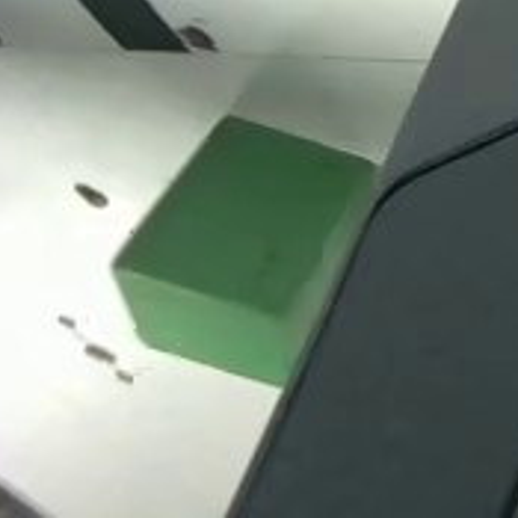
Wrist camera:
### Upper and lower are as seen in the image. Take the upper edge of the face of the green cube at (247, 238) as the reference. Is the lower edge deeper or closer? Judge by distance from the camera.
closer

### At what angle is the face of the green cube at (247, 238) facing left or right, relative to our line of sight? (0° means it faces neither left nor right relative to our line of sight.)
left by 10°

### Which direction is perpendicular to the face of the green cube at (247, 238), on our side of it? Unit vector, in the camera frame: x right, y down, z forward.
[-0.14, -0.46, -0.88]

